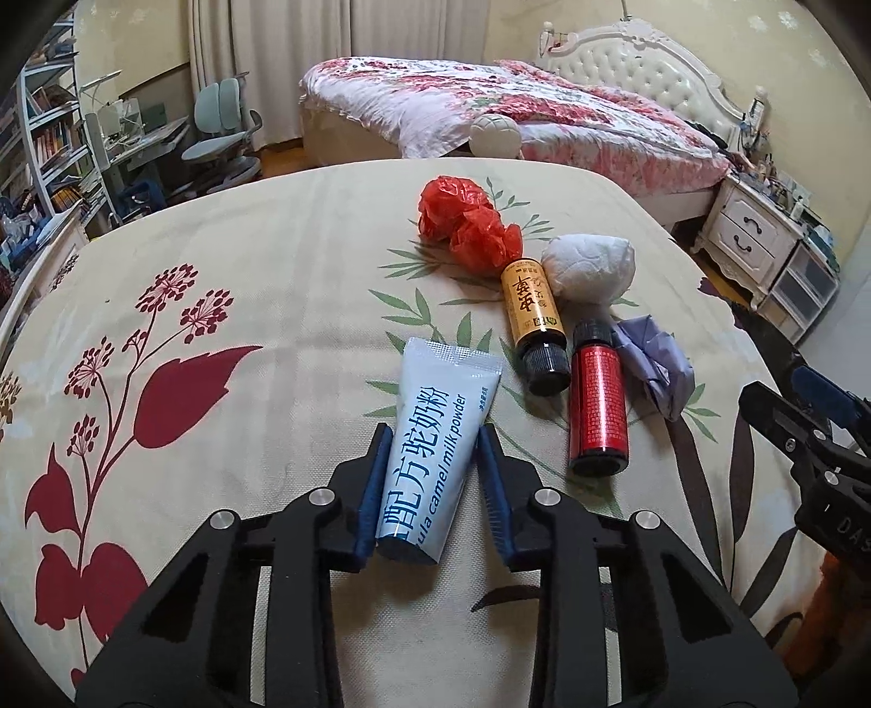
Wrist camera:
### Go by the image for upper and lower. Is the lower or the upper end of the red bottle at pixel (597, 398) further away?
Upper

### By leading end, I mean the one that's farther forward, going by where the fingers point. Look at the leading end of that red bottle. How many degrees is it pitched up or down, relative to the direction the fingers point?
Up by 36 deg

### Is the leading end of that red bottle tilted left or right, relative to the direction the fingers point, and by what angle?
Right by 16 deg

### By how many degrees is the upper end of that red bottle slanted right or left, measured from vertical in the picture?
Left by 3 deg

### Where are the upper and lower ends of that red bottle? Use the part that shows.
(590, 319) and (599, 476)

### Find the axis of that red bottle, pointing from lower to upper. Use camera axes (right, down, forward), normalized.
[0.22, -0.77, 0.60]

